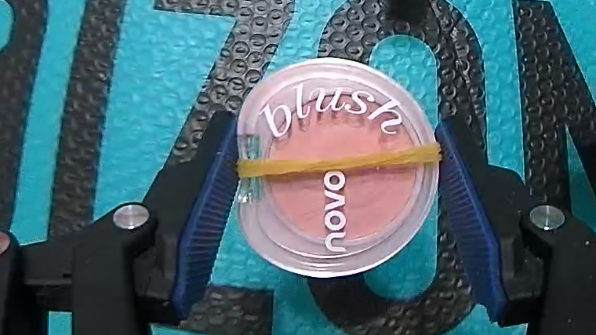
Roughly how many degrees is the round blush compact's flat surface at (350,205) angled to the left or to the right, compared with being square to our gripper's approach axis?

0°.

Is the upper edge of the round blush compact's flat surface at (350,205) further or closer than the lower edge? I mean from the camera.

Closer.

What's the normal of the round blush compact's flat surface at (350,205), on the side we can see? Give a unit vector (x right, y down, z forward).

(-0.06, 0.07, -1.00)

